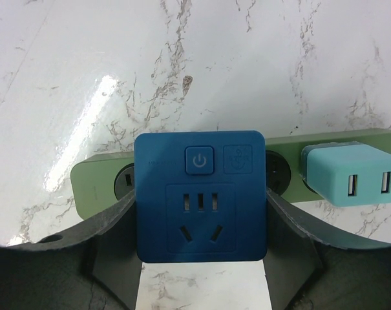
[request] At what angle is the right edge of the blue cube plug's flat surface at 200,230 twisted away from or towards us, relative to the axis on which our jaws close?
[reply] towards by 1 degree
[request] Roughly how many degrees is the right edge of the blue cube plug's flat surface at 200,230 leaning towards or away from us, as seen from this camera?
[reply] towards by 2 degrees
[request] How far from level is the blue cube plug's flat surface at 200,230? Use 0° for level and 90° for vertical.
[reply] 9 degrees
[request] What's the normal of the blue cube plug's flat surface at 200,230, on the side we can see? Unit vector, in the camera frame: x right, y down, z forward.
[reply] x=-0.05, y=0.02, z=-1.00
